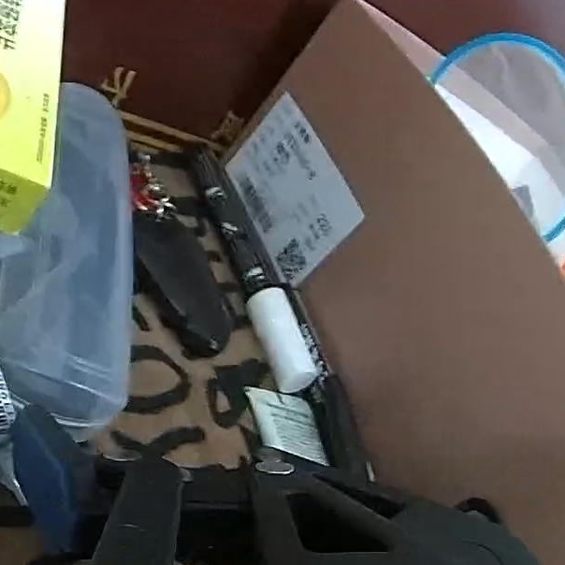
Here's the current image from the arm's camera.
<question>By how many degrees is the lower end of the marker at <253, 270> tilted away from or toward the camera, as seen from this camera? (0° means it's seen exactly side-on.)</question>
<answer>34° toward</answer>
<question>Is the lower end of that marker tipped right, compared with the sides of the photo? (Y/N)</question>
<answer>Y</answer>
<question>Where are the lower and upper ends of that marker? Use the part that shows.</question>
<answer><304, 389> and <194, 154></answer>
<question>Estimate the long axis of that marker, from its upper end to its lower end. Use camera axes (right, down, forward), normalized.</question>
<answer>[0.39, 0.76, -0.52]</answer>
